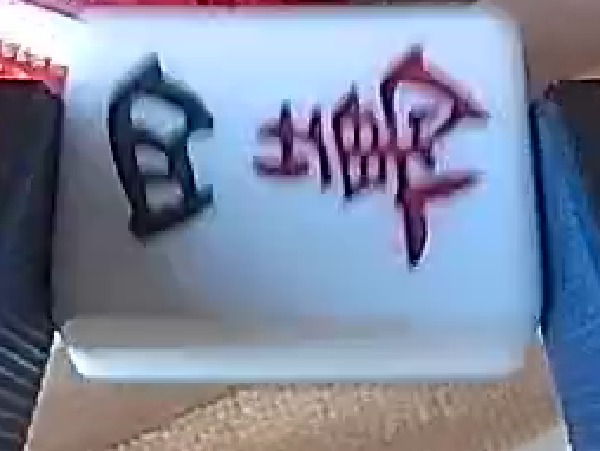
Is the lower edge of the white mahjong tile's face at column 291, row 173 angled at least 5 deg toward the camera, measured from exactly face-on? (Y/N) Y
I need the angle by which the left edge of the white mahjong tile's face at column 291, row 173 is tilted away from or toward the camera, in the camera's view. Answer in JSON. {"direction": "away", "degrees": 1}
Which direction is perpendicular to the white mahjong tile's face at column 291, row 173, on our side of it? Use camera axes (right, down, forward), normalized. [-0.02, -0.22, -0.98]
